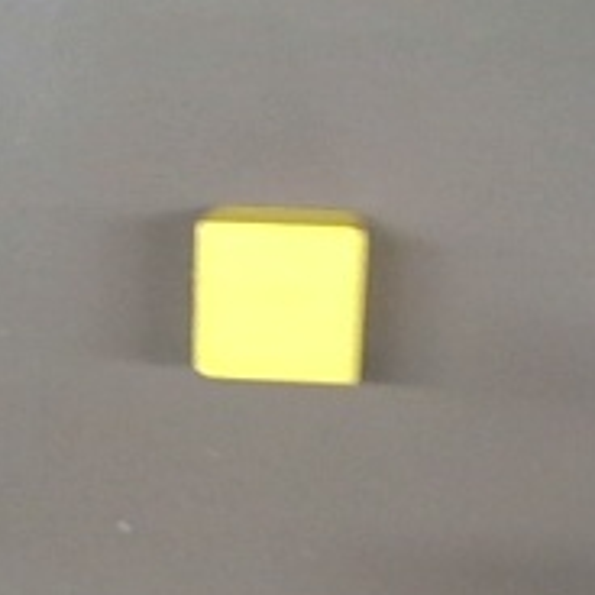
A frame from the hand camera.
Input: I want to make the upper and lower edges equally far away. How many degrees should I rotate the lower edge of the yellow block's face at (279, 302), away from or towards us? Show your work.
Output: Normal (right, down, forward): x=-0.02, y=0.13, z=-0.99
Result: Turn it towards us by 8 degrees.
